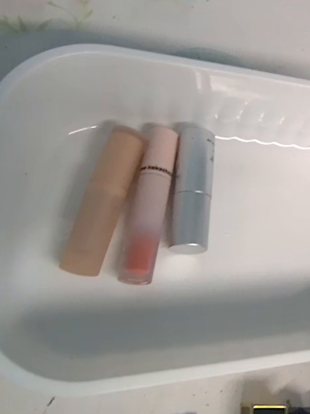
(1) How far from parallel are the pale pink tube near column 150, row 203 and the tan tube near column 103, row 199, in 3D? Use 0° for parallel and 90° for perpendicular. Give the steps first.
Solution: Ends: upper column 164, row 126; lower column 135, row 284
Axis, lower to upper (right, down, forward): x=0.15, y=-0.94, z=0.32
Other ends: upper column 129, row 128; lower column 76, row 274
Other axis, lower to upper: x=0.26, y=-0.93, z=0.26
Result: 8°.
